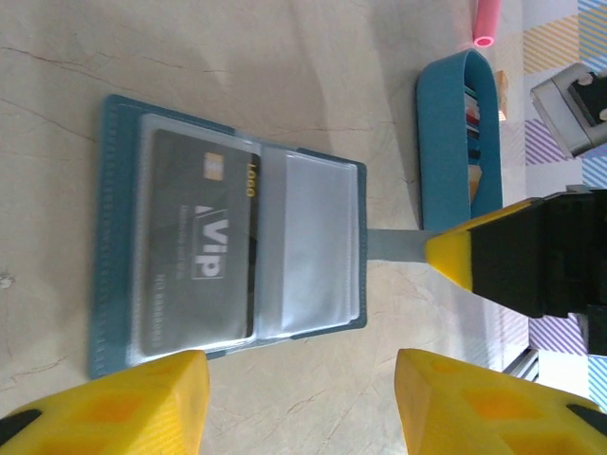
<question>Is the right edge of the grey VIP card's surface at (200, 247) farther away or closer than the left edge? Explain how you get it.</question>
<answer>Normal (right, down, forward): [0.72, -0.02, -0.69]
Result: farther away</answer>
